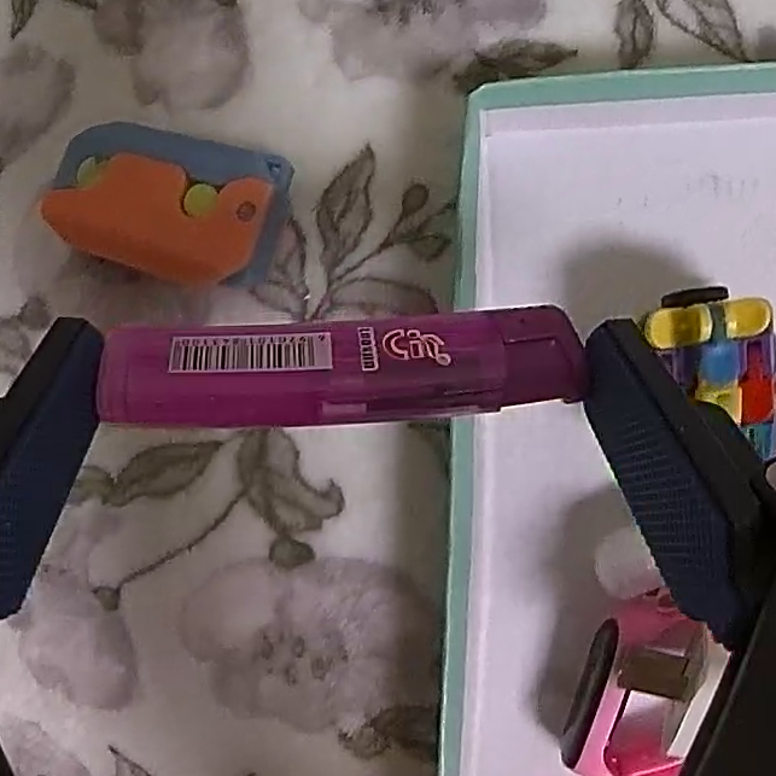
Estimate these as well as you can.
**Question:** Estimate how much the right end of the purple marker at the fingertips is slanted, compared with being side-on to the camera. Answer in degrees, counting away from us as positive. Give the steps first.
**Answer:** Ends: right (x=584, y=354); left (x=97, y=377)
Axis, left to right (right, down, forward): x=0.99, y=-0.06, z=0.09
Result: 2

